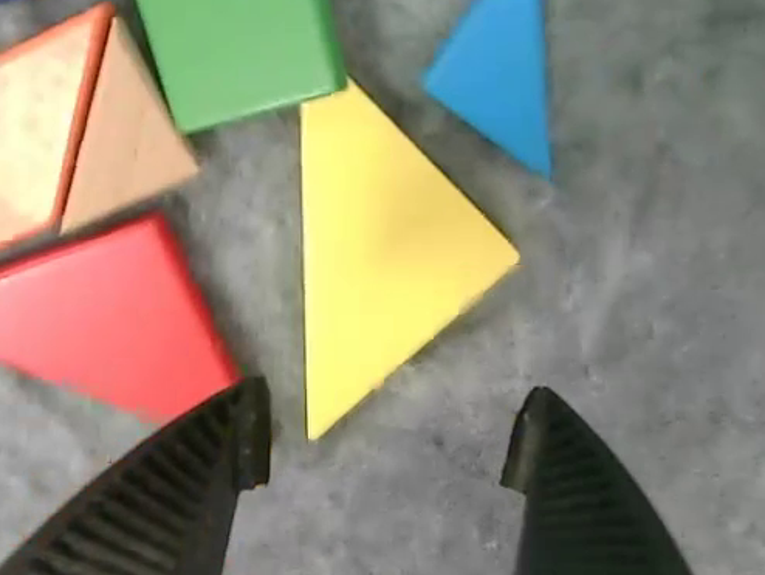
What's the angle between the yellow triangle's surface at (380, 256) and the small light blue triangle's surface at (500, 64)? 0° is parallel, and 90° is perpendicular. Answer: 1 degree
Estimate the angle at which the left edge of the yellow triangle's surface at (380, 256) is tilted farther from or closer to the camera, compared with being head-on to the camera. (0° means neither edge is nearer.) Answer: closer to the camera by 3 degrees
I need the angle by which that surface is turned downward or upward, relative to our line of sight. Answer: downward by 19 degrees
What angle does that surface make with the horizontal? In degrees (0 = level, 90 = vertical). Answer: 3 degrees
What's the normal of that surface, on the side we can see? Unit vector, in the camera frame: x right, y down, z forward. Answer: x=0.05, y=0.36, z=-0.93
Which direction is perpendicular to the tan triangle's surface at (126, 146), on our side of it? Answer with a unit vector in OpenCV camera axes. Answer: x=0.13, y=0.46, z=-0.88
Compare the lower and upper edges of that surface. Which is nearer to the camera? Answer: the upper edge
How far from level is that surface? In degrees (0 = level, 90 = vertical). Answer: 4 degrees
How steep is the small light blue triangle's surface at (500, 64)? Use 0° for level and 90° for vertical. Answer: 2 degrees
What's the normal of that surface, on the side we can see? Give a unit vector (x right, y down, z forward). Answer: x=0.06, y=0.38, z=-0.92
